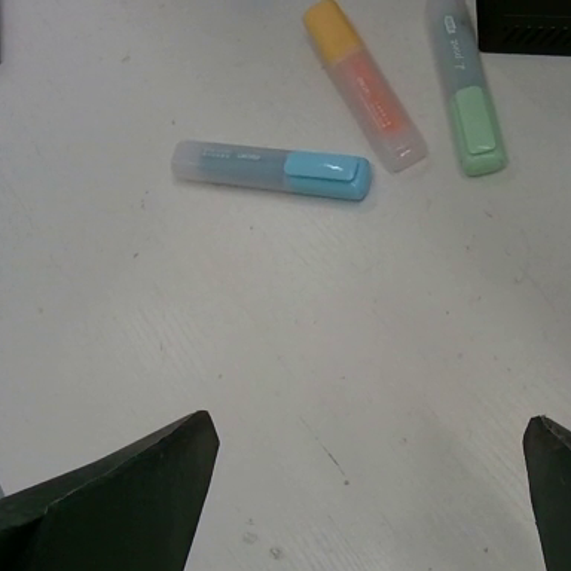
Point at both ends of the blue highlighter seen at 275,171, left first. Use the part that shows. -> 173,160 and 371,181
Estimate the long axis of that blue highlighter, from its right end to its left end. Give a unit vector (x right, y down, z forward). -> [-0.87, -0.14, 0.47]
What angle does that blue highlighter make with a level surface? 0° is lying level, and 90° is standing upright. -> 3°
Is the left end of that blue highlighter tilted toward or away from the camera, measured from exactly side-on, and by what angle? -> Away from the camera by 31°
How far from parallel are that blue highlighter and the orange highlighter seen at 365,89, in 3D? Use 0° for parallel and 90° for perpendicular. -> 50°
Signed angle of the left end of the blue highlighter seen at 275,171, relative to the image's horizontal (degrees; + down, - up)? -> -6
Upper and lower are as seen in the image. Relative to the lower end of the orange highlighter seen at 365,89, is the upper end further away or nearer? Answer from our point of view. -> Further away
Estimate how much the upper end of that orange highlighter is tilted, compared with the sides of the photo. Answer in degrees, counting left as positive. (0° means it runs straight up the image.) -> 30
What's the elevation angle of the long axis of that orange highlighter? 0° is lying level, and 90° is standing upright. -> 5°
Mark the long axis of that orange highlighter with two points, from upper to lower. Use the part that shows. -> 316,3 and 409,166
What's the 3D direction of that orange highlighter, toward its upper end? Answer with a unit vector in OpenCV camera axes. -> [-0.39, -0.83, 0.40]
